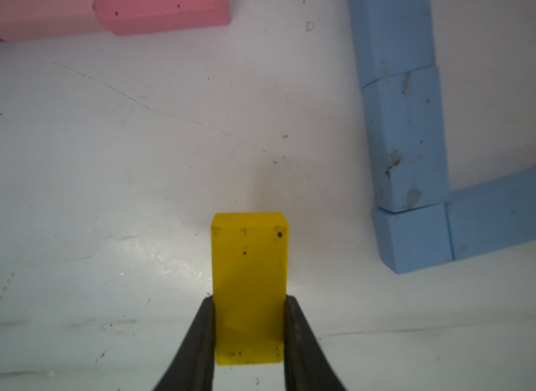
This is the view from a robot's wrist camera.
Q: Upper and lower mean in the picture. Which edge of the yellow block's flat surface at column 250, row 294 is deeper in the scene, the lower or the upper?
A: Lower.
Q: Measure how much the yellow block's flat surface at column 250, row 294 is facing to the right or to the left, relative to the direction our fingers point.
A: 2 degrees right.
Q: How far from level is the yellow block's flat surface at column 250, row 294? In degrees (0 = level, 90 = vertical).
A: 3 degrees.
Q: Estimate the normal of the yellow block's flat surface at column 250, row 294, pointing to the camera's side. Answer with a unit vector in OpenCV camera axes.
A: x=0.12, y=0.15, z=-0.98
